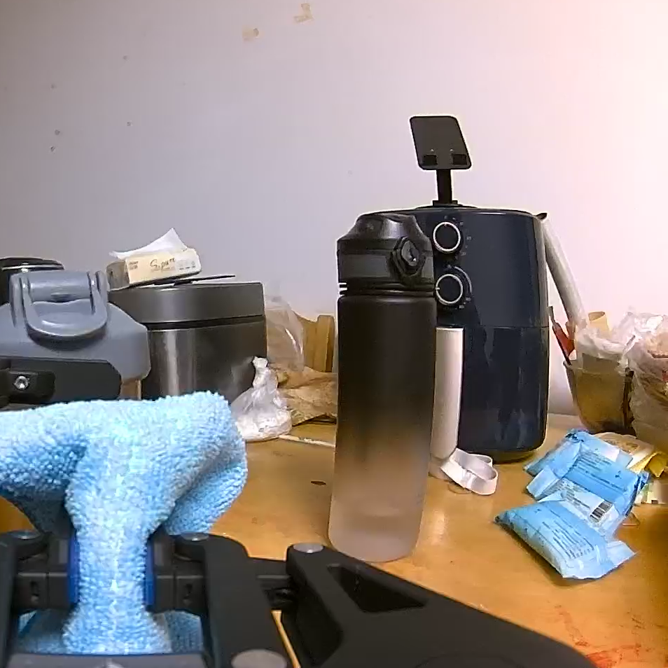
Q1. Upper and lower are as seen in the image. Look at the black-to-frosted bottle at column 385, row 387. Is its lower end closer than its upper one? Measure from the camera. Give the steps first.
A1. Ends: lower column 370, row 560; upper column 379, row 212
Axis, upper to lower (right, down, forward): [0.01, 0.99, 0.10]
Result: no

